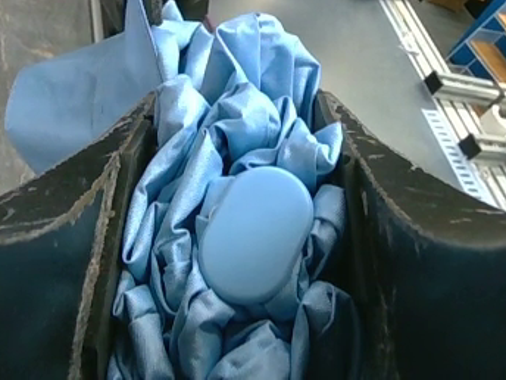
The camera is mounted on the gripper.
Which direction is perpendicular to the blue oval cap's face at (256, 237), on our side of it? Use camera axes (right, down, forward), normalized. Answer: x=0.04, y=-0.27, z=-0.96
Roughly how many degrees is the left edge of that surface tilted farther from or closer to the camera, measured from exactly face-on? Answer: closer by 3 degrees
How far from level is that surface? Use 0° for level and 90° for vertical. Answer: 32 degrees
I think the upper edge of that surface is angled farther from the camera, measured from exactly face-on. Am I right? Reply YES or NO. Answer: YES
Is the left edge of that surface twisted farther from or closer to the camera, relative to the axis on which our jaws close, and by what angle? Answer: closer by 2 degrees
